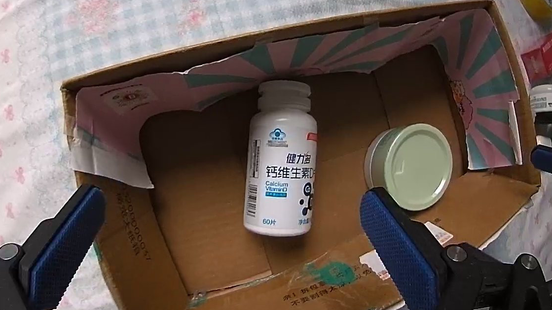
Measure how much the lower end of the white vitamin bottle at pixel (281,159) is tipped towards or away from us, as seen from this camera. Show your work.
Ends: lower (271,236); upper (287,80)
Axis, upper to lower (right, down, forward): (-0.10, 0.99, -0.06)
Result: 3 degrees towards.

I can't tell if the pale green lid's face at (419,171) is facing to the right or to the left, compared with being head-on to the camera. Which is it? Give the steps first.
Normal (right, down, forward): (0.10, 0.01, -0.99)
Result: Right.

